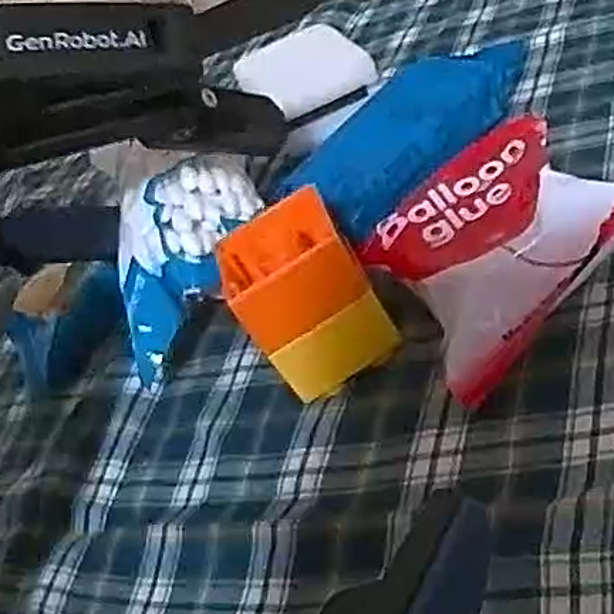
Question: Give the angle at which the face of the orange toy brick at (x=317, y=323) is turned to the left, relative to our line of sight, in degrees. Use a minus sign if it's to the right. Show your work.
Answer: Normal (right, down, forward): x=0.11, y=0.45, z=-0.89
Result: -8

